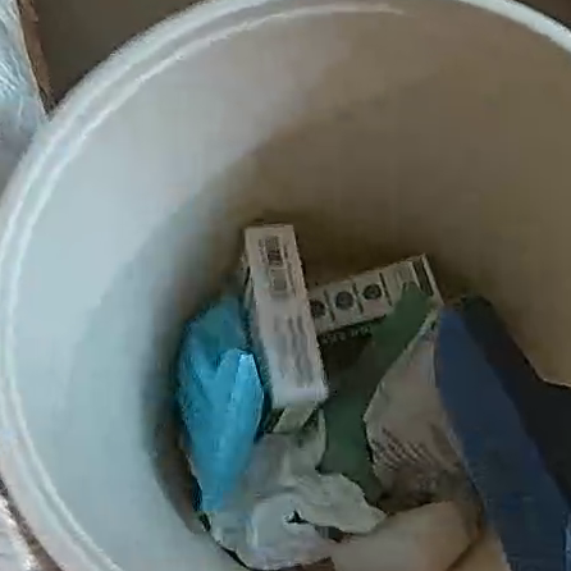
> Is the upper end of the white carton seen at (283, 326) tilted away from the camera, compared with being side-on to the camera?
yes
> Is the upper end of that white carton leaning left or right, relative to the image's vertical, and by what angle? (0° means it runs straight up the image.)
left by 12 degrees
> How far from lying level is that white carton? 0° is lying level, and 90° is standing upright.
1 degree
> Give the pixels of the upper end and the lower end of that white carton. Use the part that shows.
(261, 224) and (305, 428)
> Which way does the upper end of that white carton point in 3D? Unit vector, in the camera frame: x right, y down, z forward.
(-0.21, -0.91, 0.37)
